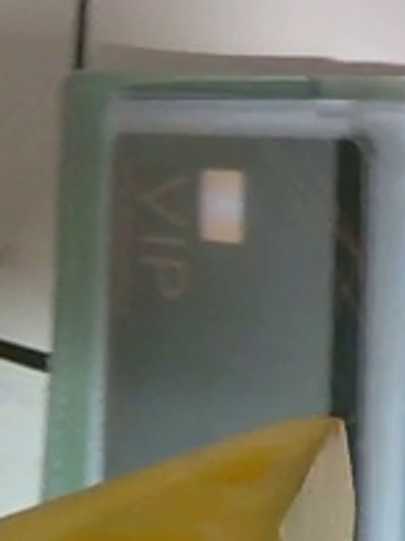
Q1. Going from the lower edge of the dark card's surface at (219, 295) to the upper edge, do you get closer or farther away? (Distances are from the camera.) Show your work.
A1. Normal (right, down, forward): (-0.74, 0.11, -0.66)
Result: Closer.

